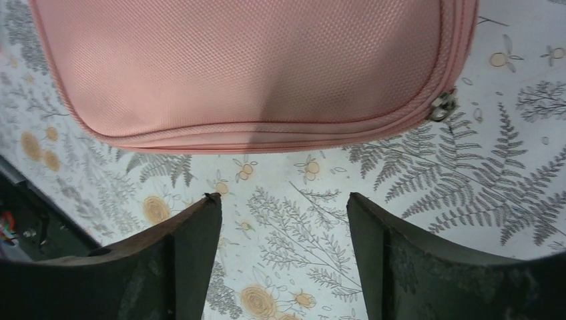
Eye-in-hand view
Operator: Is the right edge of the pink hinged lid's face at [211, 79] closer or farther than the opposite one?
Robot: Closer.
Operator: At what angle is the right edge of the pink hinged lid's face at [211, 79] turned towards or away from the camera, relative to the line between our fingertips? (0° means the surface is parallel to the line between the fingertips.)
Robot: Towards by 19 degrees.
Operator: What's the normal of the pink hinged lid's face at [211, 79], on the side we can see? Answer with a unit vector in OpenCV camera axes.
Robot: x=-0.34, y=0.33, z=-0.88
